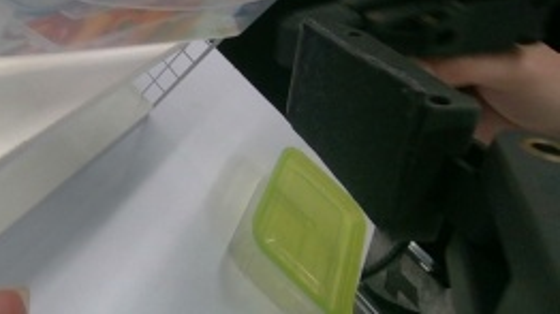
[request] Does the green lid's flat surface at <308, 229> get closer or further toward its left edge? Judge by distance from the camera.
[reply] closer
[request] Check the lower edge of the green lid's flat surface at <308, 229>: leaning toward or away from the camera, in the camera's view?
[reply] toward
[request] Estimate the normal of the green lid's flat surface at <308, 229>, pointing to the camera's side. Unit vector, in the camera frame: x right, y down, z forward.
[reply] x=0.65, y=-0.51, z=-0.57
